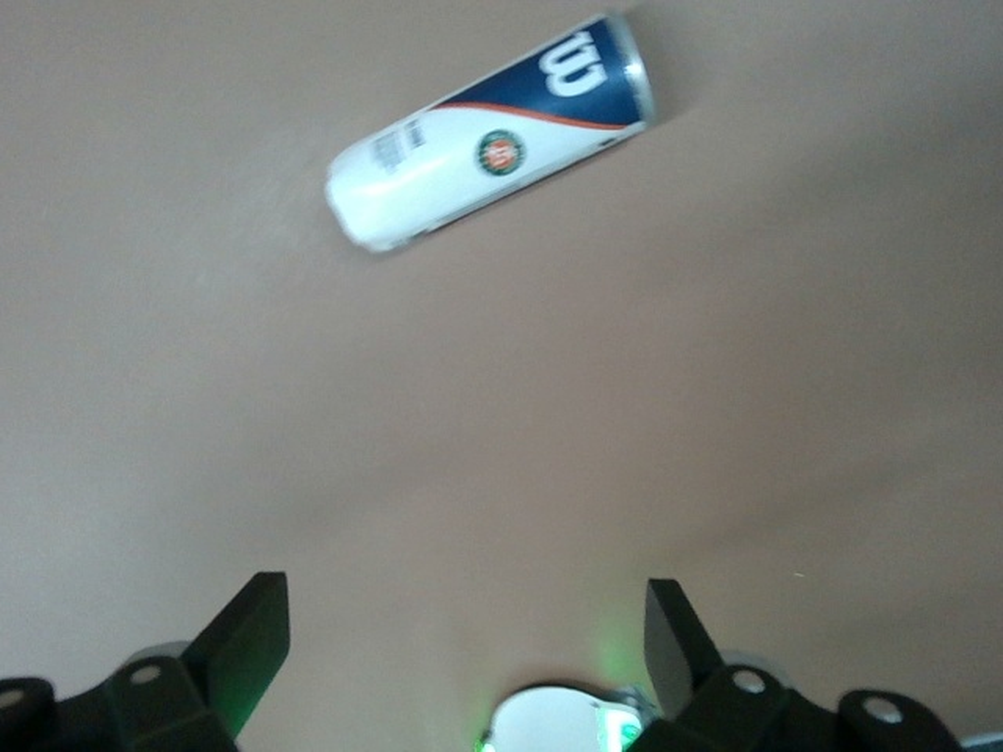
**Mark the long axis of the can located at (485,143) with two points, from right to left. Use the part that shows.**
(642,62) and (338,220)

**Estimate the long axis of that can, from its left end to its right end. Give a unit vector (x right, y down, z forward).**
[0.89, -0.36, -0.26]

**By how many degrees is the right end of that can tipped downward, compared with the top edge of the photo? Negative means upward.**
-27

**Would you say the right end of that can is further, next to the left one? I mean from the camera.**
no

